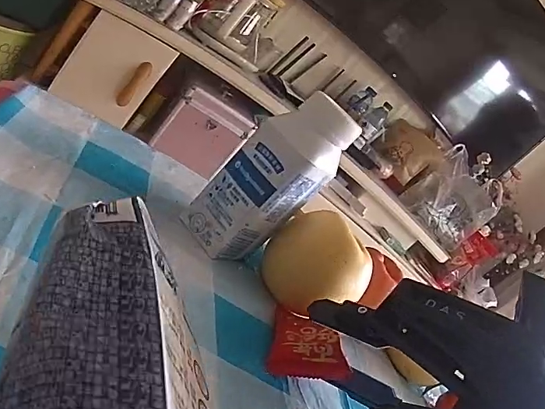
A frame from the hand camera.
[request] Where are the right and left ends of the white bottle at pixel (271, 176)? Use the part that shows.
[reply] (343, 109) and (201, 247)
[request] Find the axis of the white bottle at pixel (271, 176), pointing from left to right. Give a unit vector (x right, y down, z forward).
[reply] (0.70, -0.68, -0.23)
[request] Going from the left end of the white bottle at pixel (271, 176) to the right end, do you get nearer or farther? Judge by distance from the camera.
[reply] nearer
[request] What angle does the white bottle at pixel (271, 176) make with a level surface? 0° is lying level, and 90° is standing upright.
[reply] 87 deg
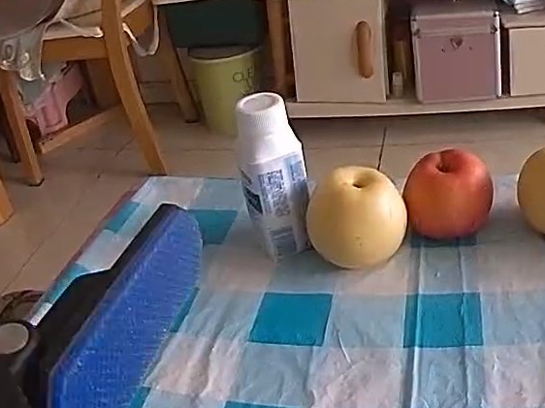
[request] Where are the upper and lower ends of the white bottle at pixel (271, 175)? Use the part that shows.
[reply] (257, 92) and (287, 256)
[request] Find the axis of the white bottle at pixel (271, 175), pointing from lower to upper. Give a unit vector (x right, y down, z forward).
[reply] (-0.16, -0.88, -0.45)
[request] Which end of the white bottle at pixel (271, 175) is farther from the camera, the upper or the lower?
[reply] lower
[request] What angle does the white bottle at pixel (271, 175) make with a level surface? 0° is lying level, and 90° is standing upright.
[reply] 84 deg
